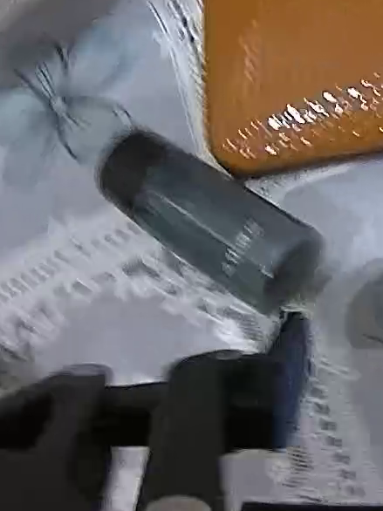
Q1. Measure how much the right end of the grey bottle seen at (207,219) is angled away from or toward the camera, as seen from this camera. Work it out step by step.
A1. Ends: right (306,288); left (111,148)
Axis, left to right (right, down, forward): (0.70, 0.53, -0.47)
Result: 30° toward the camera

